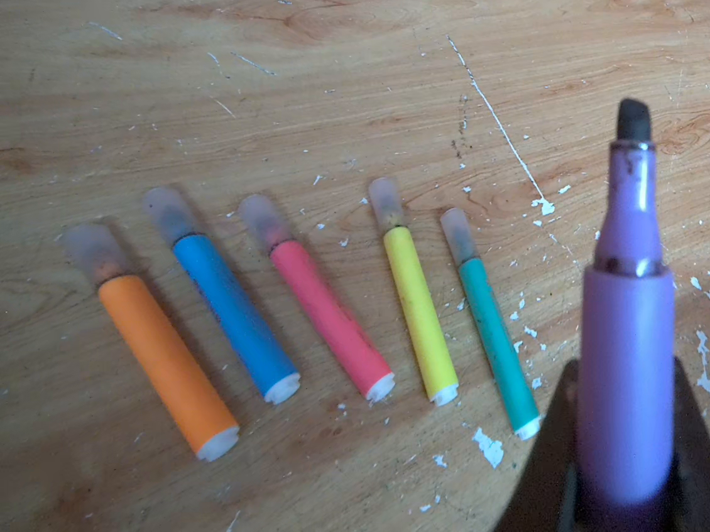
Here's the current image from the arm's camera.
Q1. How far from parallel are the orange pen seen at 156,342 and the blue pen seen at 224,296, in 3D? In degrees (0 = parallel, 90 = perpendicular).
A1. 1 degree.

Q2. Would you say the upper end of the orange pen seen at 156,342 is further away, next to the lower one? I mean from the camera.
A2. Yes.

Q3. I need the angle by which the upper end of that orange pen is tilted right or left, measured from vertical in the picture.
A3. Left by 31 degrees.

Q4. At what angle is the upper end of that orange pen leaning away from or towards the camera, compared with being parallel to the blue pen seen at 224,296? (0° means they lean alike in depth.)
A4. Away from the camera by 1 degree.

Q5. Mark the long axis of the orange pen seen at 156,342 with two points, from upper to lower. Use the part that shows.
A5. 86,223 and 222,455

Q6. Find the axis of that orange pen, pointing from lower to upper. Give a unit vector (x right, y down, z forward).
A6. x=-0.55, y=-0.73, z=0.41

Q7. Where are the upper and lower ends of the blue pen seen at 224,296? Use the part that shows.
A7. 153,188 and 290,395

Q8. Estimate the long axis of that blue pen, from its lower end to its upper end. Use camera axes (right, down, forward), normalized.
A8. x=-0.55, y=-0.74, z=0.40

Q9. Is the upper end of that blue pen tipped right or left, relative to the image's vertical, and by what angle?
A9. Left by 33 degrees.

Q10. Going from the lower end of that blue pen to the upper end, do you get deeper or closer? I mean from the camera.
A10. Deeper.

